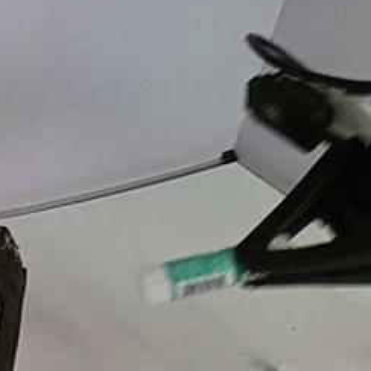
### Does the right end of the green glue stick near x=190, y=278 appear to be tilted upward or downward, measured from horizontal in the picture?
up

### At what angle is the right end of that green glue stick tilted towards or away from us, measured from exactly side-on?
0°

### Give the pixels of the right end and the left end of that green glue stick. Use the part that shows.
x=241, y=264 and x=139, y=290

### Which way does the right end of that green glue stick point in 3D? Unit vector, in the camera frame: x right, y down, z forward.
x=0.97, y=-0.26, z=0.03

